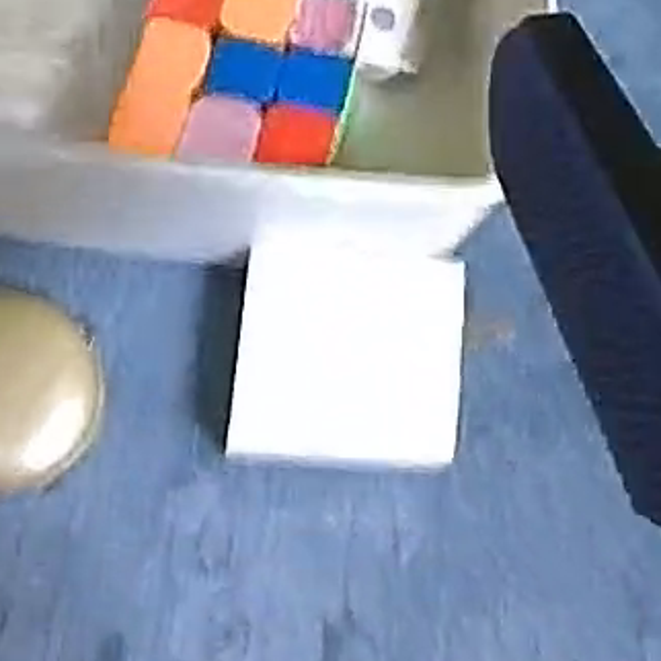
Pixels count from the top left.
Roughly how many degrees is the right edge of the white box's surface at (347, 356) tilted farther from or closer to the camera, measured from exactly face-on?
farther from the camera by 5°
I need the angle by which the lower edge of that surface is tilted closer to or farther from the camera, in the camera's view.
closer to the camera by 12°
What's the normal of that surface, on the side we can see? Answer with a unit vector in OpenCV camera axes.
[0.08, -0.22, -0.97]
